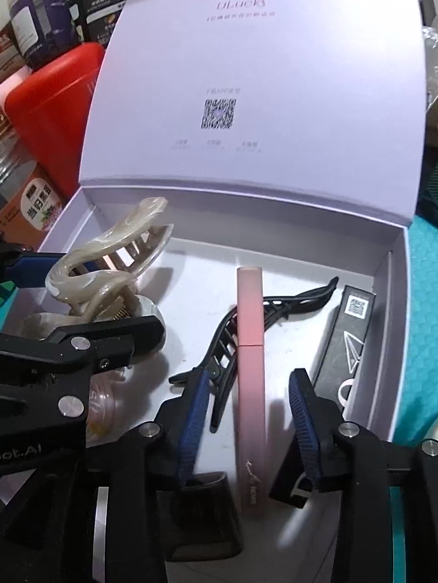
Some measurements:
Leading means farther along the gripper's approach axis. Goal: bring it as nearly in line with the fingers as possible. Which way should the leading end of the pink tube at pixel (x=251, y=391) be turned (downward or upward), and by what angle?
Turn it 59 degrees downward
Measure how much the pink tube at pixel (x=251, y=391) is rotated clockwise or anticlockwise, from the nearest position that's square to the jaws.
1 degree anticlockwise
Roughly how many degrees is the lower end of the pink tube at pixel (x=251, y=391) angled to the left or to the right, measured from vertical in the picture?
1 degree to the right
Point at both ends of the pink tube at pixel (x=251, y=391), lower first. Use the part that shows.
(x=253, y=514) and (x=248, y=266)
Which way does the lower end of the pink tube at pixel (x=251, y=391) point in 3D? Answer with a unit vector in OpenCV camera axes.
x=-0.01, y=0.95, z=-0.31
